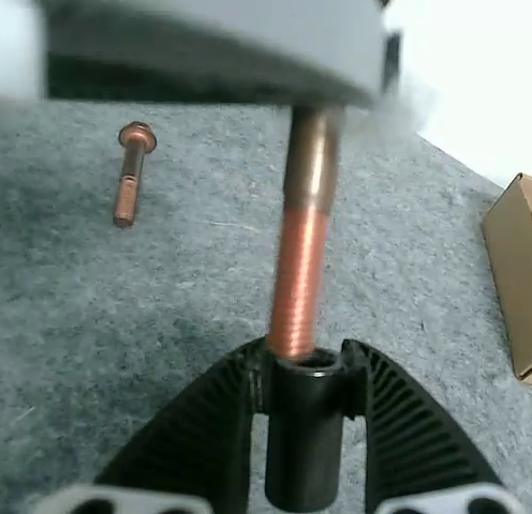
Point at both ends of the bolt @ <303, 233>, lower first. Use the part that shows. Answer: <289, 359> and <318, 104>
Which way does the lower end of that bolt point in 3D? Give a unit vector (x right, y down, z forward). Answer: x=-0.08, y=0.93, z=0.36
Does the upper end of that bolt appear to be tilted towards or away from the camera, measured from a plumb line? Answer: Away
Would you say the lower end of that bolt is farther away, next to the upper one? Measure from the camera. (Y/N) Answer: Y
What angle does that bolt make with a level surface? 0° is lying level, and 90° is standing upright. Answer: 64 degrees
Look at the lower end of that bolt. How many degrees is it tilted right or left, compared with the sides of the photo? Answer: 6 degrees left
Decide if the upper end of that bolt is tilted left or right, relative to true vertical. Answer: Left
